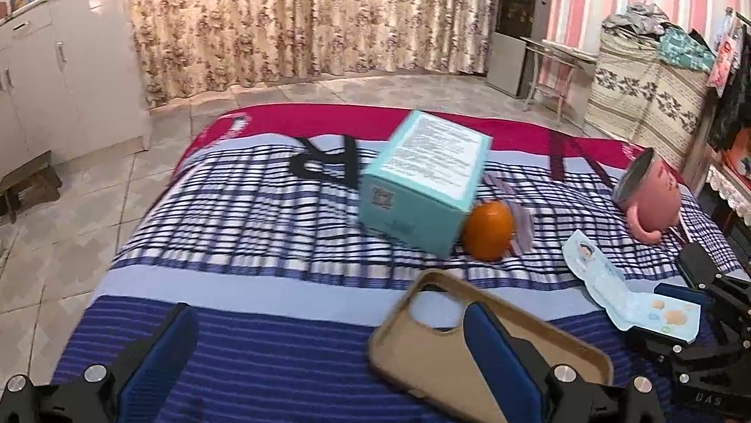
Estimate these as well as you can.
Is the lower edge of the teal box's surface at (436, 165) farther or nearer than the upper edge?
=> Nearer
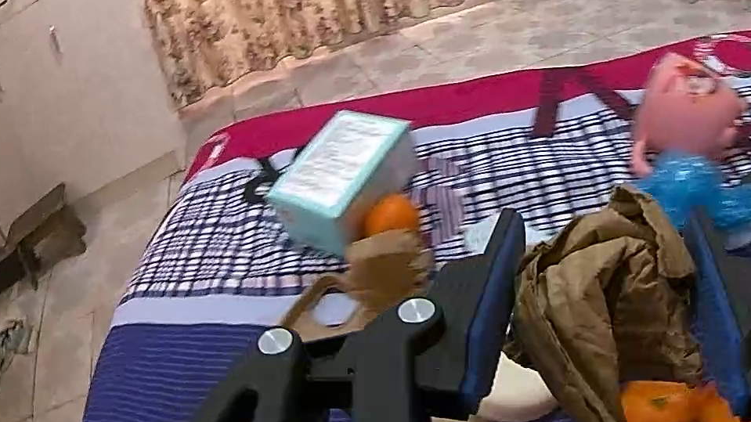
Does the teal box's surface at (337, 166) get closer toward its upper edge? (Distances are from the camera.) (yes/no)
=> No
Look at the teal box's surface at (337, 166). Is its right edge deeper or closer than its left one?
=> Closer
